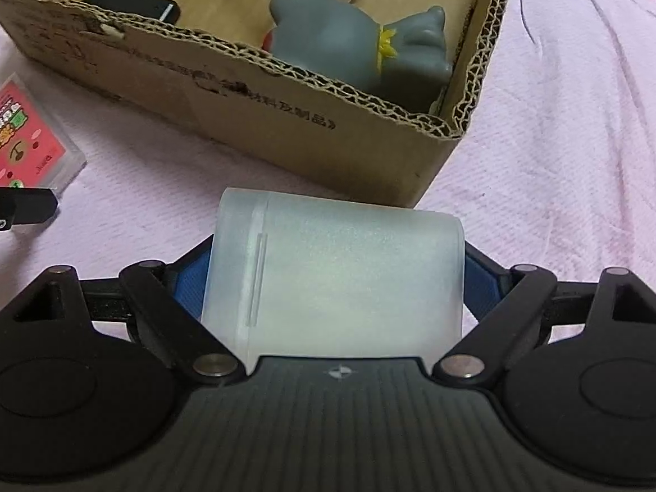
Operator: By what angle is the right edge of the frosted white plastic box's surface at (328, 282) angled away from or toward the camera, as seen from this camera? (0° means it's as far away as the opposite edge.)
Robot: Away from the camera by 6°
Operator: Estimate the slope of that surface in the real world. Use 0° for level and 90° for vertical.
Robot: 6°
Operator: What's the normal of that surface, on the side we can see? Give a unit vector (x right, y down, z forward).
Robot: [0.10, -0.19, -0.98]
